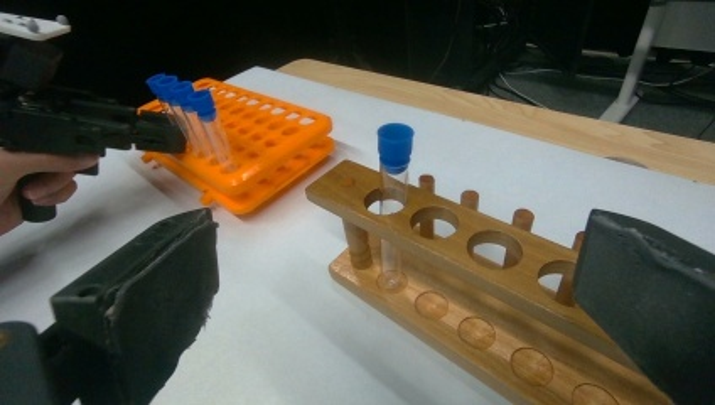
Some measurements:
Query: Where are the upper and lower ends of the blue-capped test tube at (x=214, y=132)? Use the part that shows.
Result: (x=198, y=90) and (x=229, y=171)
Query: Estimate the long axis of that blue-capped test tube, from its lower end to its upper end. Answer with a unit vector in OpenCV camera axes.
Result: x=-0.05, y=-0.71, z=-0.71
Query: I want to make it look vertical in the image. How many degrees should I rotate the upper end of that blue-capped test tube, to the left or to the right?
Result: Turn it 21° to the right
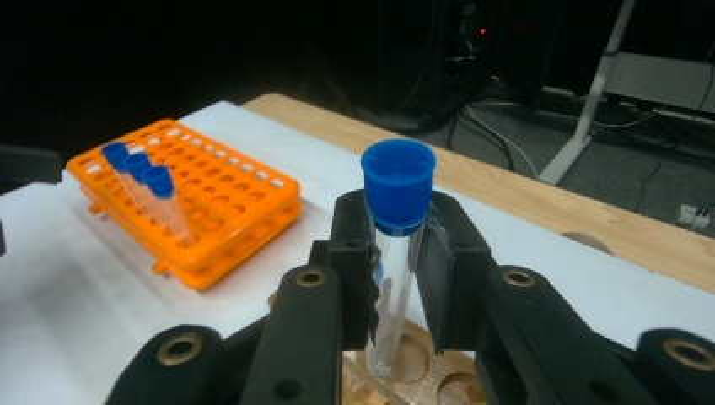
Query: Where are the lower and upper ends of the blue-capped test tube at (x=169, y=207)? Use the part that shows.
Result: (x=186, y=246) and (x=153, y=166)
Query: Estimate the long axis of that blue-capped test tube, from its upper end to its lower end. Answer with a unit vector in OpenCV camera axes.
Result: x=-0.06, y=0.71, z=0.70
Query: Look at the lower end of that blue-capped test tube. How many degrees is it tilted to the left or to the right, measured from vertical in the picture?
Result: 23° to the right
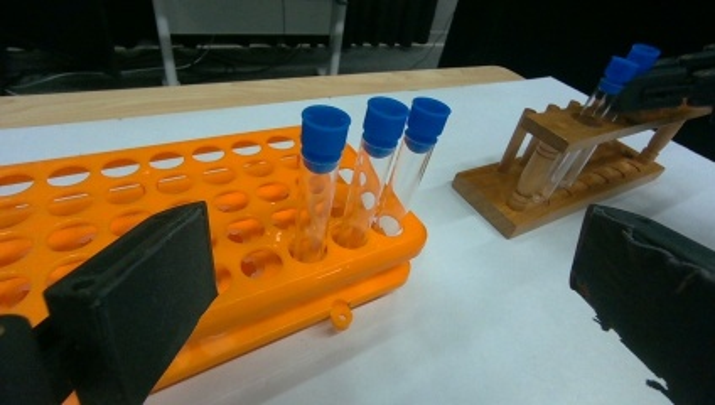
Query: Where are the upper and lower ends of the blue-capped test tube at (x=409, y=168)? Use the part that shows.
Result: (x=438, y=100) and (x=382, y=233)
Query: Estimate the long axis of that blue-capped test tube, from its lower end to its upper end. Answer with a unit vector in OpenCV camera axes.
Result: x=0.23, y=-0.71, z=-0.67
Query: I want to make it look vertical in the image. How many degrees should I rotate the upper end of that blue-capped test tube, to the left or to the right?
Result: Turn it 23° to the left
